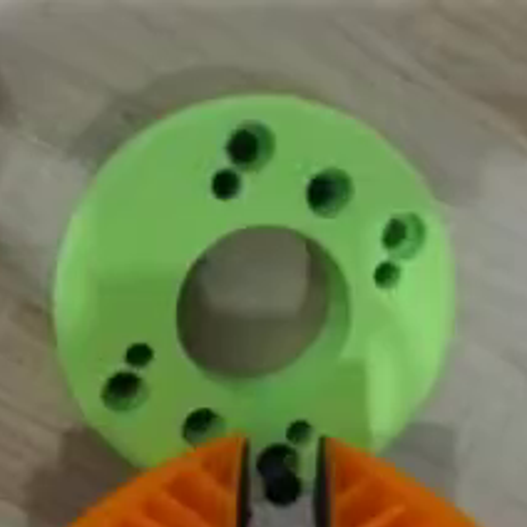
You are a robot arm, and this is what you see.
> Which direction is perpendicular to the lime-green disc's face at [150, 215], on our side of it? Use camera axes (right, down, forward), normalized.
(0.18, 0.14, -0.97)
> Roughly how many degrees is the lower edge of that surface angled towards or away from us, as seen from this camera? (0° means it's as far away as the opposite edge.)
5 degrees away
